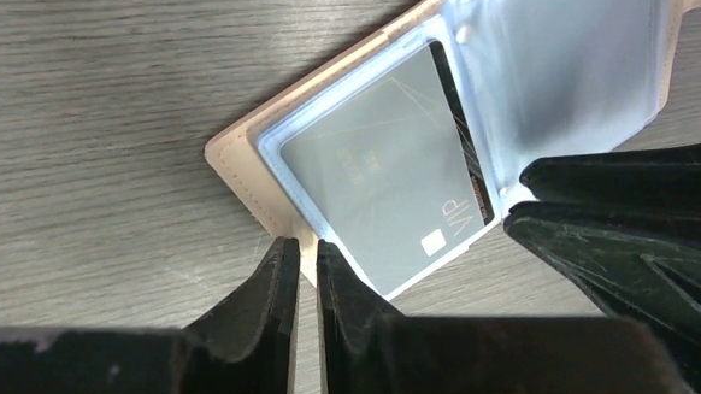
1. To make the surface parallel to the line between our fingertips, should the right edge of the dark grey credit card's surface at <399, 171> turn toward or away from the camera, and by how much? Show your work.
Normal (right, down, forward): x=0.40, y=0.51, z=-0.76
Line between the fingertips: x=1.00, y=0.00, z=0.08
Result: Turn it toward the camera by 20 degrees.
